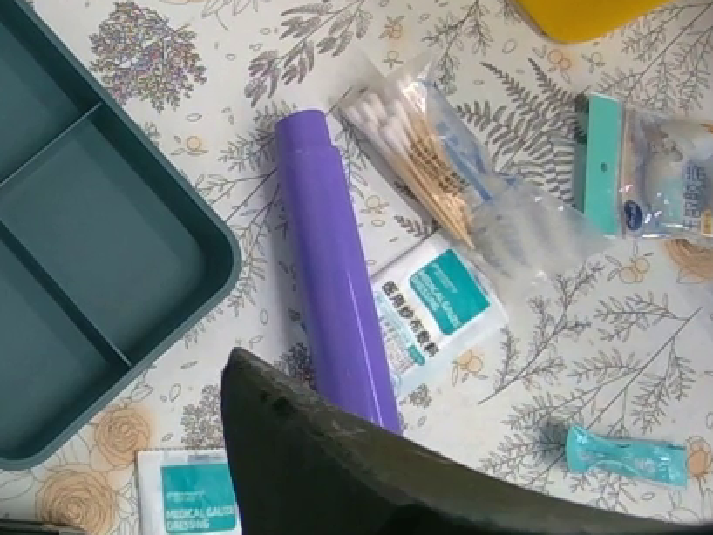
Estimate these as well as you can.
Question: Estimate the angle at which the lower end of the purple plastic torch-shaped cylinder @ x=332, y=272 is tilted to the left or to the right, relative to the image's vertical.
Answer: to the right by 12°

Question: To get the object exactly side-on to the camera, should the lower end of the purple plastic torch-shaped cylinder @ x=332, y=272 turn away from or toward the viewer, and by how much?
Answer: turn it away from the viewer by 7°

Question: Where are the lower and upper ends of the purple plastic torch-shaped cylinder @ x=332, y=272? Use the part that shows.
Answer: x=365, y=437 and x=298, y=112

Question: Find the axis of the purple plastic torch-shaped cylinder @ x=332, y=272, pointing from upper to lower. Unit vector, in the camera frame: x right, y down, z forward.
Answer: [0.19, 0.97, -0.11]

